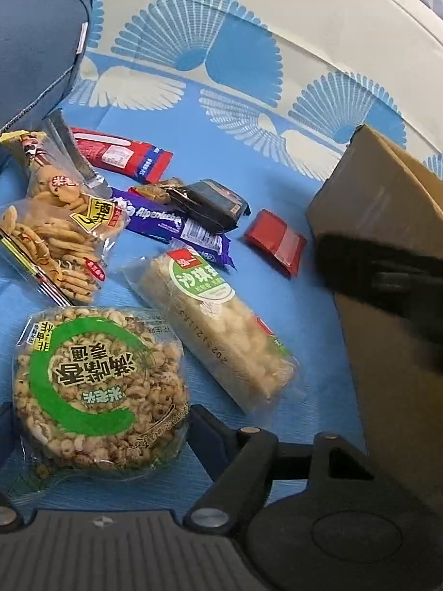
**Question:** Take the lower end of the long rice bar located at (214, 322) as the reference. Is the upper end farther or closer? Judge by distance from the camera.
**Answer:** farther

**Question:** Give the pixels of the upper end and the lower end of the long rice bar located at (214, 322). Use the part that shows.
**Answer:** (147, 246) and (278, 401)

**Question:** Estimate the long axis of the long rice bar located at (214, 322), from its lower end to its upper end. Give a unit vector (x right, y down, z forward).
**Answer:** x=-0.65, y=-0.71, z=0.26

